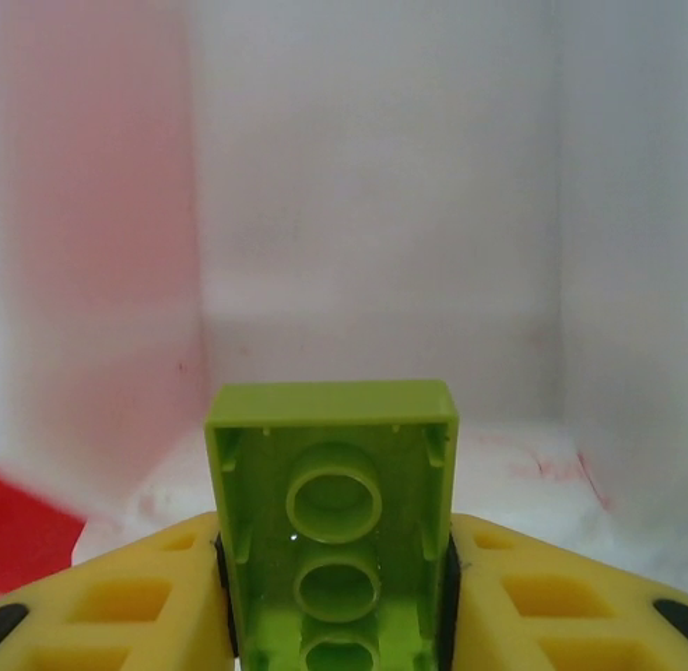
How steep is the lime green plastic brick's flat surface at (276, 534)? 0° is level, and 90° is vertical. 10°
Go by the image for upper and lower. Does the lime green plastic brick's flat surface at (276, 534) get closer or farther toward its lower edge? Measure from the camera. Farther
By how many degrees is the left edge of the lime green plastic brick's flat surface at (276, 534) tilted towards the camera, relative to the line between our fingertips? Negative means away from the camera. -2
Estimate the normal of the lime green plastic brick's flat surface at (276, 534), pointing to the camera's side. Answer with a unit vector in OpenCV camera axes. x=-0.01, y=0.25, z=-0.97
